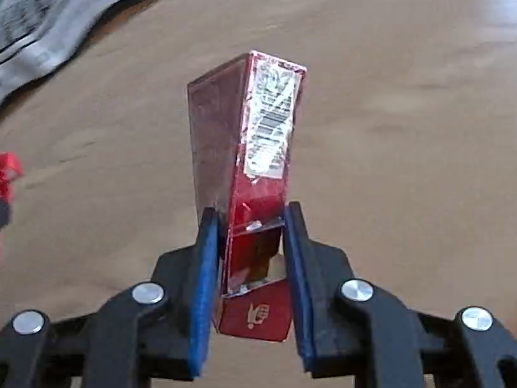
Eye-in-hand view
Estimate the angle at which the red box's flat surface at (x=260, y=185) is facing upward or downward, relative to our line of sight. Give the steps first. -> Normal (right, down, forward): (0.33, 0.10, -0.94)
Result: 5° down
